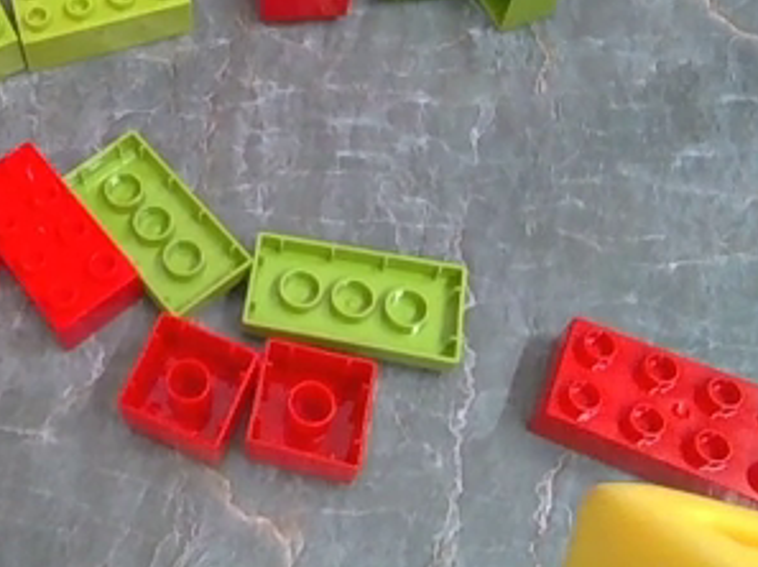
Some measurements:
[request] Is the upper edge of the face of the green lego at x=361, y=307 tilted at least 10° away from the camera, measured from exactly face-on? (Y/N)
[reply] Y
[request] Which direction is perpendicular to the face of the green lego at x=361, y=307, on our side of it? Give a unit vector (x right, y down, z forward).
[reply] [0.14, -0.45, -0.88]
